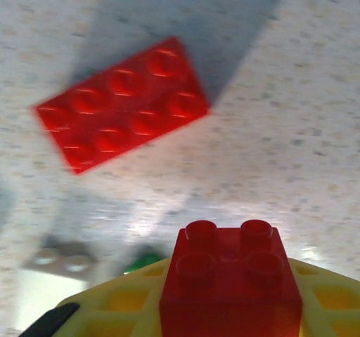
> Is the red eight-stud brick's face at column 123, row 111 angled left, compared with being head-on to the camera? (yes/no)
Yes.
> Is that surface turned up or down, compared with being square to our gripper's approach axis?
Up.
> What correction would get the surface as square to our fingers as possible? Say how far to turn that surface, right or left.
Turn it left by 2°.
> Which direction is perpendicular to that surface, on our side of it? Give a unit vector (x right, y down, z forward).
[-0.13, 0.29, -0.95]
